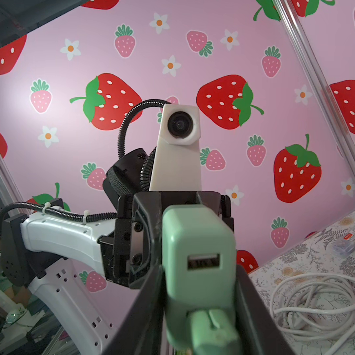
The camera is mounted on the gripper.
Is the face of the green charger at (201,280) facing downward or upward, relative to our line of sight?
down
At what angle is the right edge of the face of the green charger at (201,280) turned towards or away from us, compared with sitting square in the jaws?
6° away
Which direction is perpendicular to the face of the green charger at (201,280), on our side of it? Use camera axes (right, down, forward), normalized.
(0.01, 0.11, -0.99)
